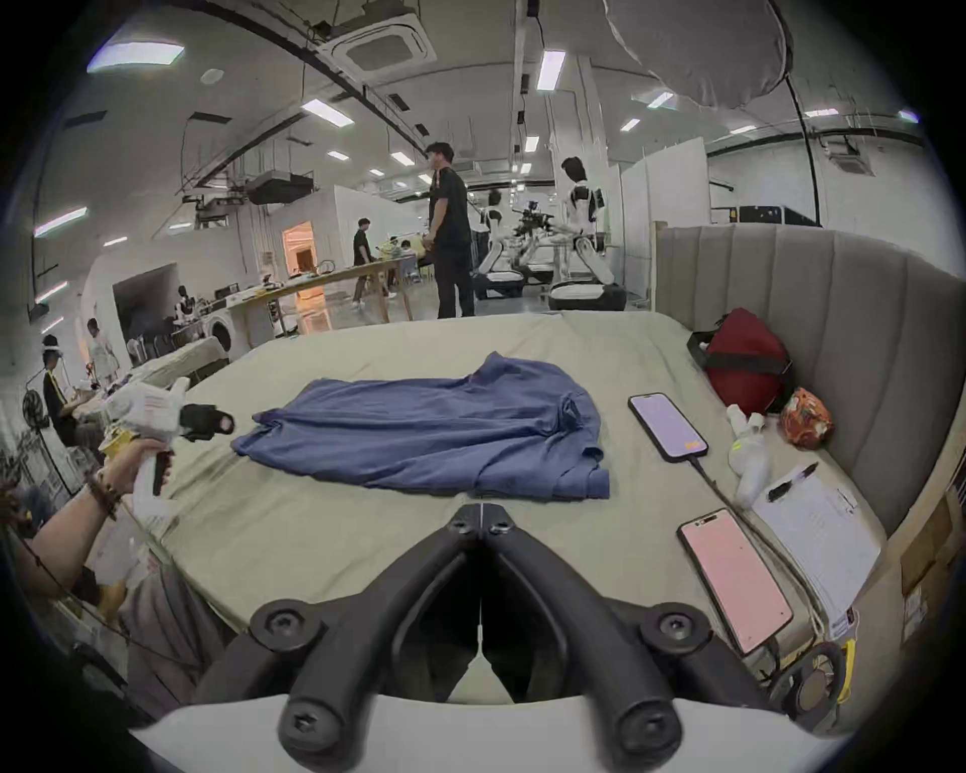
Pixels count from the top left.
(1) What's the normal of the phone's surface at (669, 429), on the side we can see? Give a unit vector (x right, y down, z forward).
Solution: (-0.12, -0.87, -0.47)
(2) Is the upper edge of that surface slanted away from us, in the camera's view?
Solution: yes
